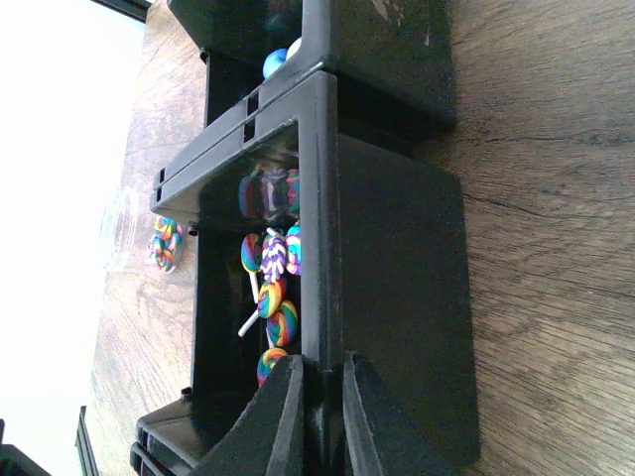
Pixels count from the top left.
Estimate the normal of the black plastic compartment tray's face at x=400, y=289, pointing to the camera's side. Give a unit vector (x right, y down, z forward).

[0.68, -0.12, -0.72]

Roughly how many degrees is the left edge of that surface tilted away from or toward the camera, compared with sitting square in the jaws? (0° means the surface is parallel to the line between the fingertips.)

43° toward the camera

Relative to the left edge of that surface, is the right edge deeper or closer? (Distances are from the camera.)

deeper

